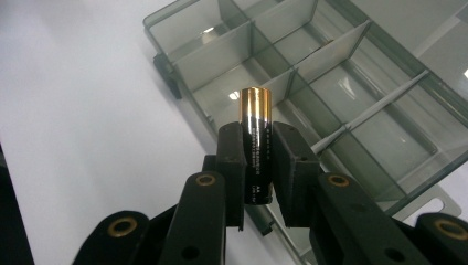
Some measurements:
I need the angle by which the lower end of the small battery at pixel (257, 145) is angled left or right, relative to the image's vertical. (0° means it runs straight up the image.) Right by 1°
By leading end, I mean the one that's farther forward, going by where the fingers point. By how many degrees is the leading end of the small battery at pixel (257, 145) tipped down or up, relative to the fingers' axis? Up by 62°
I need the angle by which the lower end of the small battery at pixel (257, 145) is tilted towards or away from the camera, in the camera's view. Towards the camera by 8°
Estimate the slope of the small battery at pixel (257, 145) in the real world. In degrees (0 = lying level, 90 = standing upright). 8°
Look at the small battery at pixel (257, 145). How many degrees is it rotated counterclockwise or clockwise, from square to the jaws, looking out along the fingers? 0°
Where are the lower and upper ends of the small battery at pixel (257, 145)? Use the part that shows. (259, 203) and (256, 87)
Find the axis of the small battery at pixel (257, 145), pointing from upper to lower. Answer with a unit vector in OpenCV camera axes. x=0.00, y=0.98, z=-0.18
